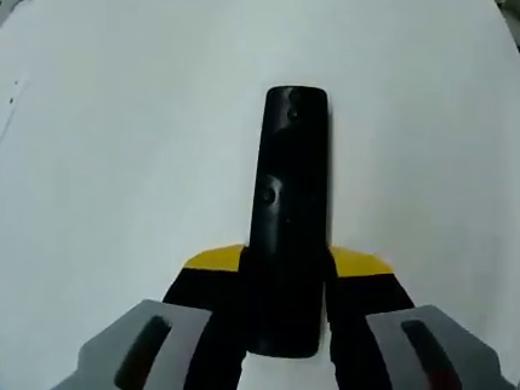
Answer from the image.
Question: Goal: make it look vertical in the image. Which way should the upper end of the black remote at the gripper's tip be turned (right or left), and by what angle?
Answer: turn it 4 degrees left

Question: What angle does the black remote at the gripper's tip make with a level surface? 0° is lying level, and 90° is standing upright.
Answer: 1 degree

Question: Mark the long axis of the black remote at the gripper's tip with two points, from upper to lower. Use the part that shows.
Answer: (297,86) and (280,357)

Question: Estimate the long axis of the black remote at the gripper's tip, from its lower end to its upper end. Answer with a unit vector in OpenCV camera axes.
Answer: (0.10, -0.98, 0.19)

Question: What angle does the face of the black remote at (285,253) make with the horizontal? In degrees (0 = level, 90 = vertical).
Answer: 2 degrees

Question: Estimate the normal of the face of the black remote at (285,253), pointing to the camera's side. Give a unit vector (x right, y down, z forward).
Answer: (-0.11, -0.21, -0.97)

